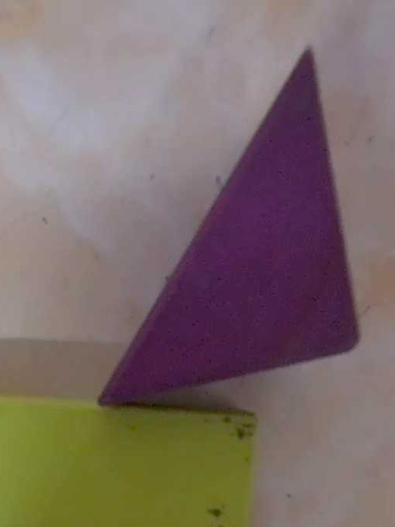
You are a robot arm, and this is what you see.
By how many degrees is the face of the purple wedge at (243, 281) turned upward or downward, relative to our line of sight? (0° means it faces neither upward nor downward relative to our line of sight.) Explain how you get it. Normal (right, down, forward): x=0.08, y=-0.23, z=-0.97
Result: upward by 11 deg
